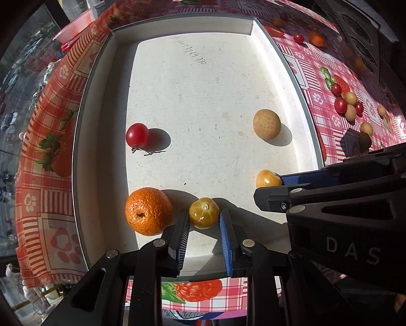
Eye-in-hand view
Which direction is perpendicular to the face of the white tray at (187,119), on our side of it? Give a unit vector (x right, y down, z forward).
x=0.04, y=-0.19, z=-0.98

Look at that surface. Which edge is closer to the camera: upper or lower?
The lower edge.

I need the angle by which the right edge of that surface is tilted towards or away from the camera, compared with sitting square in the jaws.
2° away from the camera.

